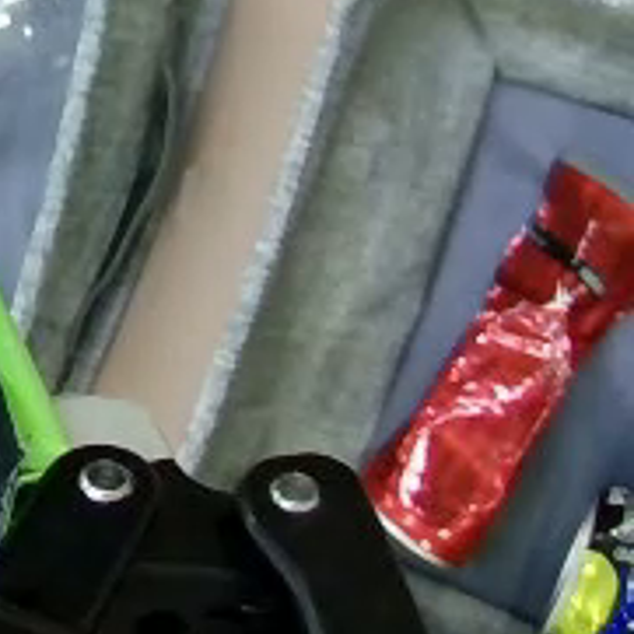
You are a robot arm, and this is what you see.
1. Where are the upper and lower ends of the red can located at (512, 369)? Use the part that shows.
(610, 186) and (399, 542)
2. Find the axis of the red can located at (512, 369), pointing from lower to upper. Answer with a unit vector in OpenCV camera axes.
[0.55, -0.83, 0.08]
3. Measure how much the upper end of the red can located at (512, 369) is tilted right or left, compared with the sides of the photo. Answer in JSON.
{"direction": "right", "degrees": 31}
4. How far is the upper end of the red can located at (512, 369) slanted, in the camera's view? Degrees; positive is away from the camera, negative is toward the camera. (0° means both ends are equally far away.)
8
